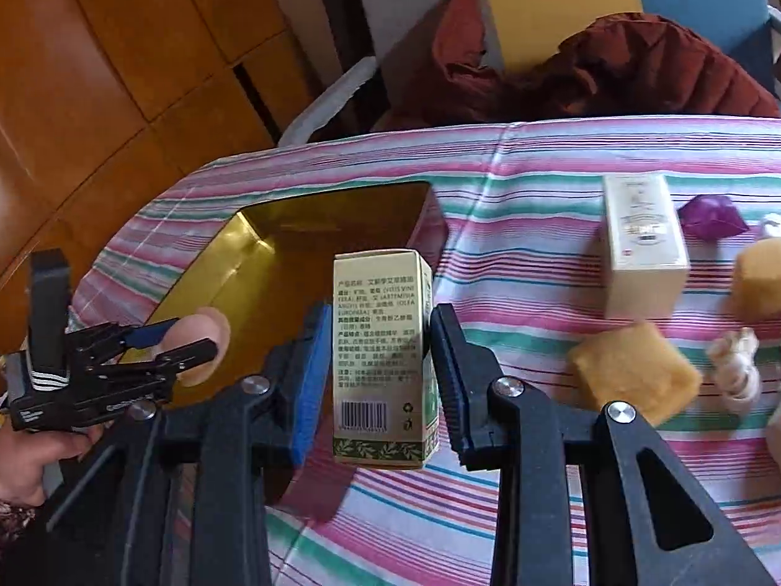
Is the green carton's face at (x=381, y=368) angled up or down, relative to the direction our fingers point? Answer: up
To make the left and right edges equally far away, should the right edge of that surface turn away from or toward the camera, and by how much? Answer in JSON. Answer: {"turn": "away", "degrees": 15}
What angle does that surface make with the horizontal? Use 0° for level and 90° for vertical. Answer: 32 degrees
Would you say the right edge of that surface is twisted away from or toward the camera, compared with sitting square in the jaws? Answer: toward
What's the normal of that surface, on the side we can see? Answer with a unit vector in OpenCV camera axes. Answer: x=-0.24, y=-0.16, z=-0.96
